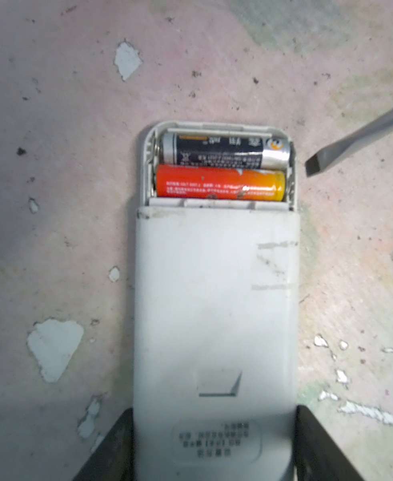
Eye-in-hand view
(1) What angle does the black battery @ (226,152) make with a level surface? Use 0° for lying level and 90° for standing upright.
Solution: 2°
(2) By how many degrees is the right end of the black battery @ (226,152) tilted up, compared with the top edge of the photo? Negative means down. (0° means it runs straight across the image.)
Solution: -2
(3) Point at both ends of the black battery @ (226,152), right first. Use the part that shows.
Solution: (294,154) and (159,149)
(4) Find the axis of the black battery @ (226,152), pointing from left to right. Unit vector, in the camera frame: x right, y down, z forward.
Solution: (1.00, 0.02, 0.00)
